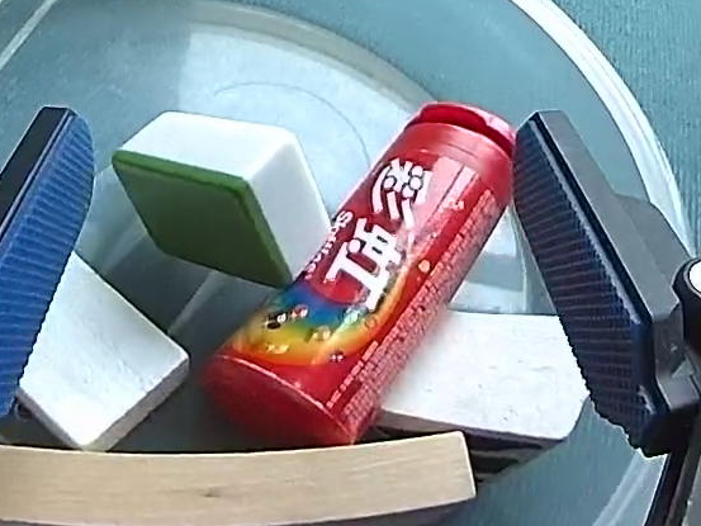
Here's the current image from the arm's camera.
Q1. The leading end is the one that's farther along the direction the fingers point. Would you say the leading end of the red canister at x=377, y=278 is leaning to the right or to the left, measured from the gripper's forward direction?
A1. Right.

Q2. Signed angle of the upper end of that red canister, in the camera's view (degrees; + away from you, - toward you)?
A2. 33

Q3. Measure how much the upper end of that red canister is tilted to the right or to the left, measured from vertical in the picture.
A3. 34 deg right.

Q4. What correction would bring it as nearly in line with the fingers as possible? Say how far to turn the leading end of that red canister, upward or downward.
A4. Turn it 15 deg down.

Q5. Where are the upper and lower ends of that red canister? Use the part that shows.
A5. x=485, y=109 and x=259, y=439

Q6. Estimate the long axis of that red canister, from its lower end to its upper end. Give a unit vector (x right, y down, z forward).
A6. (0.49, -0.71, 0.51)

